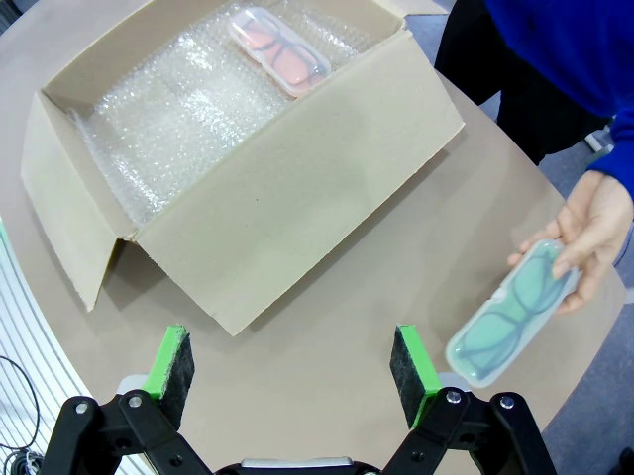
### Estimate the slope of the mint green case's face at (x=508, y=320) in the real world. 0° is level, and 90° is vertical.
18°

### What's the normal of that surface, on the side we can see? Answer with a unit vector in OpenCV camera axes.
x=-0.29, y=-0.14, z=-0.95

